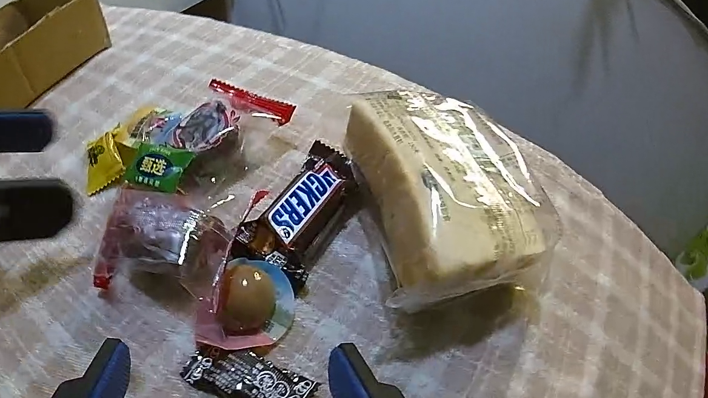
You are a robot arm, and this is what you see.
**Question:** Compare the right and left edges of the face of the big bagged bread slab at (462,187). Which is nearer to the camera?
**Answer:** left

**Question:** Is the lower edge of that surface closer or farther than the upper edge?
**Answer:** closer

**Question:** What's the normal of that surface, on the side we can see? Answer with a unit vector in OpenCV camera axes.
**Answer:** x=0.11, y=-0.60, z=-0.79

